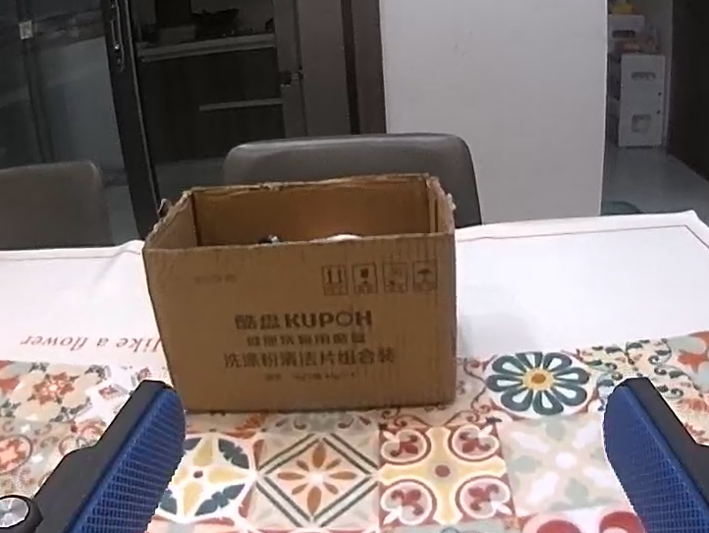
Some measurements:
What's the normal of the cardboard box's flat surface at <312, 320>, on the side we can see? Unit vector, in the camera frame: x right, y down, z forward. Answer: (-0.03, 0.44, -0.90)
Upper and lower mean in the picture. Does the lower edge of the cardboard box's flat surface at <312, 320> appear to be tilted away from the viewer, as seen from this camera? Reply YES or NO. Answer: YES
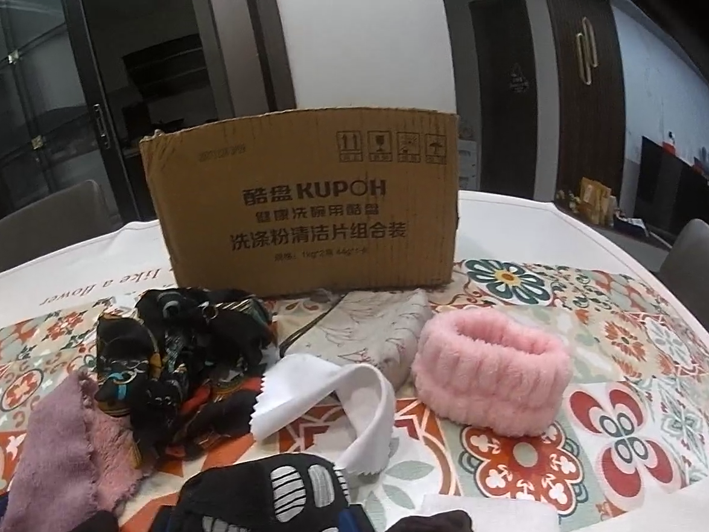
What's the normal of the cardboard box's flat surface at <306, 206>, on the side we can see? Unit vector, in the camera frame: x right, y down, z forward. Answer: (0.18, 0.41, -0.89)
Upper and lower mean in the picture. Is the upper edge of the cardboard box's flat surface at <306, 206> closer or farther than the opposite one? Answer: Closer
